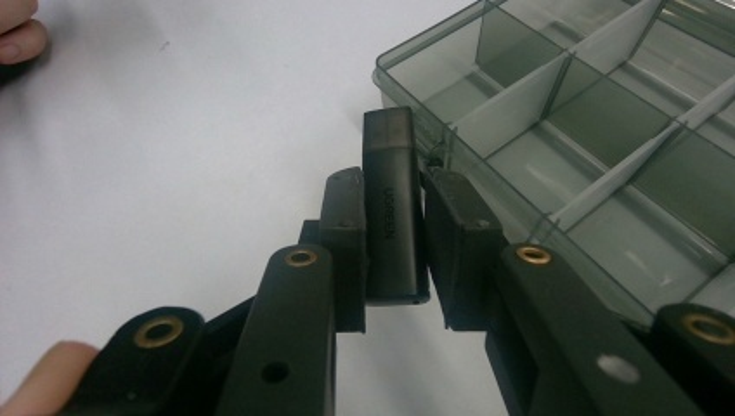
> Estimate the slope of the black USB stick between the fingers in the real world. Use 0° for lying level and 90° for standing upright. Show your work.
Ends: upper (386, 108); lower (398, 303)
Axis, lower to upper (right, down, forward): x=-0.02, y=-0.90, z=0.44
Up: x=-0.11, y=-0.47, z=-0.87
Result: 2 degrees
